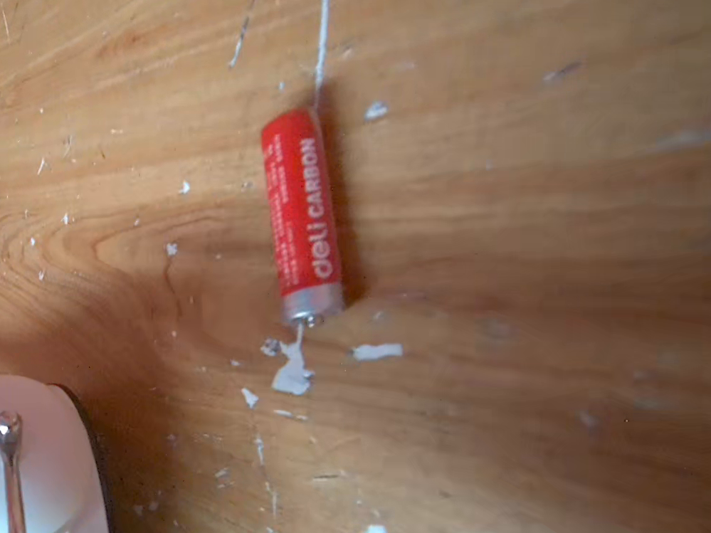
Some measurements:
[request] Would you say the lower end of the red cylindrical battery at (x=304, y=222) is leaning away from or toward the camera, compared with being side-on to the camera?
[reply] Toward the camera.
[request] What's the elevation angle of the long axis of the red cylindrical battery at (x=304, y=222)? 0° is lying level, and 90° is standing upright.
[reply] 0°.
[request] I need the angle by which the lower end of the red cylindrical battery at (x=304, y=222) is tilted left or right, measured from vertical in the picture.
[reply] 7° right.
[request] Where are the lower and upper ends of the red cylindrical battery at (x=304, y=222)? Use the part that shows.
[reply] (x=317, y=324) and (x=290, y=112)
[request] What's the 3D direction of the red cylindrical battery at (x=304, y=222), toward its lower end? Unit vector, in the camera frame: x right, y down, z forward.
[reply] (0.18, 0.96, -0.21)
